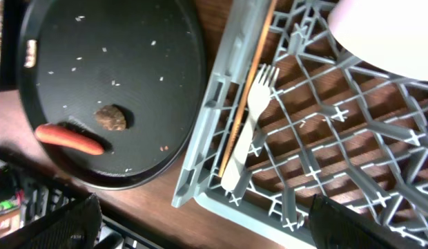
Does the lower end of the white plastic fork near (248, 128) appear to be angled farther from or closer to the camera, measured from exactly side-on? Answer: Farther.
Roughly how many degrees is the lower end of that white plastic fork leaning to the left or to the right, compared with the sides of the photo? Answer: 19° left.
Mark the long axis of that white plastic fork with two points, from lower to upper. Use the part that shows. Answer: (227, 190) and (269, 65)
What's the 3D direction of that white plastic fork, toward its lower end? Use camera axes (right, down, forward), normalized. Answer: [-0.29, 0.94, 0.19]
